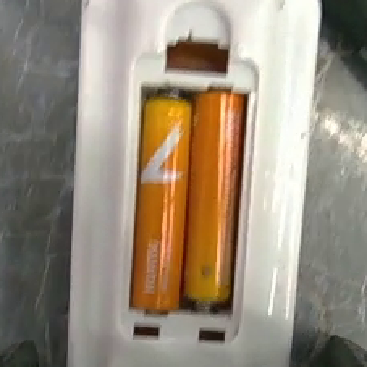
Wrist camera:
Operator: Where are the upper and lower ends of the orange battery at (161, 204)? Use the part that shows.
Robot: (167, 92) and (156, 312)
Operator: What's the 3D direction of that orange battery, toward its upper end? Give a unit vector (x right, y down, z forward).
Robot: [0.05, -1.00, 0.05]
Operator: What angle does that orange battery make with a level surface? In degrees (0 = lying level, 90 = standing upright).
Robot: 2 deg
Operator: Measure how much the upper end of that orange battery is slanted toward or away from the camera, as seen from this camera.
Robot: 1 deg away
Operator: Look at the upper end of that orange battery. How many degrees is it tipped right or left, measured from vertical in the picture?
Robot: 3 deg right
